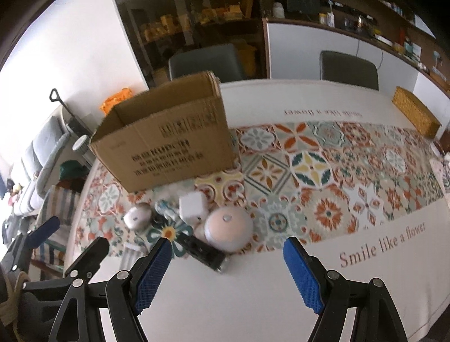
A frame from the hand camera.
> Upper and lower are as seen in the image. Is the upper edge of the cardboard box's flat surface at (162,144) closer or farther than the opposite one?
closer
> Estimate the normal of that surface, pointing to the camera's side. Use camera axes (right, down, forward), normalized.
x=0.16, y=0.76, z=-0.63
